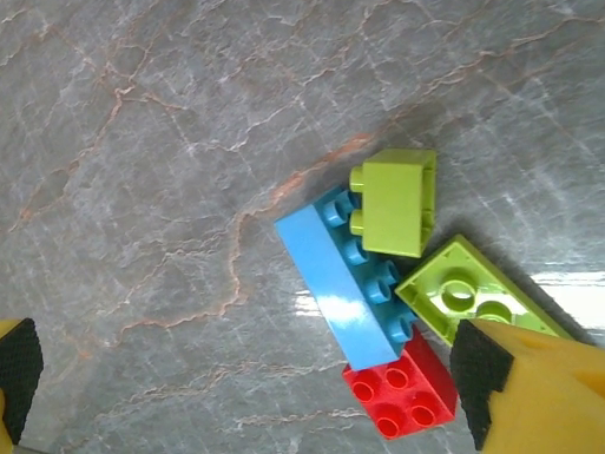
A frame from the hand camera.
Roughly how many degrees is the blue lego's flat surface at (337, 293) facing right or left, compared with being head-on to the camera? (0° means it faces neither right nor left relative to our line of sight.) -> left by 21°
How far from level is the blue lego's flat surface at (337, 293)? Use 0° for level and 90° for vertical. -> 0°
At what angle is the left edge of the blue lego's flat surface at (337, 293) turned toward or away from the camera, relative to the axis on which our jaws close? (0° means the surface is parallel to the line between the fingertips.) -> away from the camera by 30°
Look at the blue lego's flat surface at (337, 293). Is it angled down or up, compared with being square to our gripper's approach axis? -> up
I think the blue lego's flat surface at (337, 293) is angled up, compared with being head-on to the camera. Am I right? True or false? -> false
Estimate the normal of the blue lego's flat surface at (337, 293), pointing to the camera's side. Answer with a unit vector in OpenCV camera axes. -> [-0.39, 0.30, -0.87]
